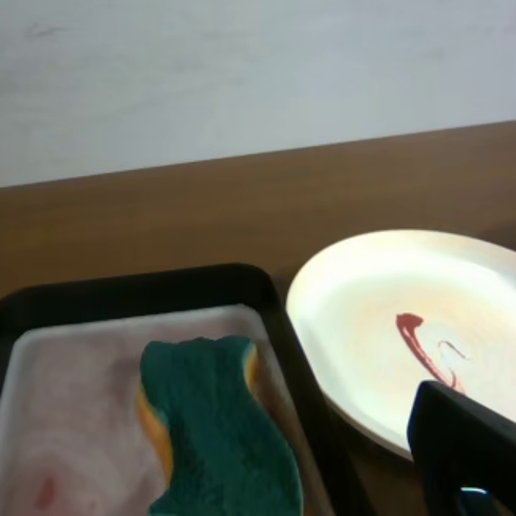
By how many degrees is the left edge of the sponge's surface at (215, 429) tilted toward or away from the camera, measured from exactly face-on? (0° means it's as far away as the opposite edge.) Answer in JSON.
{"direction": "away", "degrees": 3}

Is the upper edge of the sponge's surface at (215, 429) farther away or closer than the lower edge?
farther away

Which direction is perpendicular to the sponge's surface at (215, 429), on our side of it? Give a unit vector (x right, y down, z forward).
[0.00, -0.81, -0.59]

